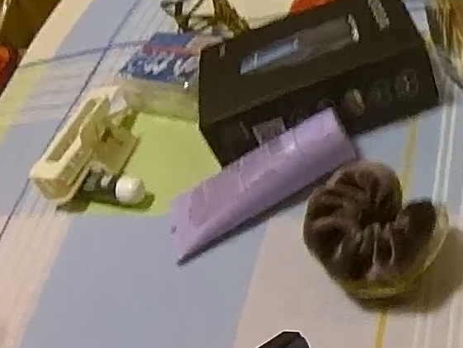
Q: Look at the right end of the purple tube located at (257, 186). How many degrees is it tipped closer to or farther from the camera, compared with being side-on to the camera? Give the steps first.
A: Ends: right (348, 131); left (167, 242)
Axis, left to right (right, down, forward): (0.81, -0.49, -0.33)
Result: 18° closer to the camera
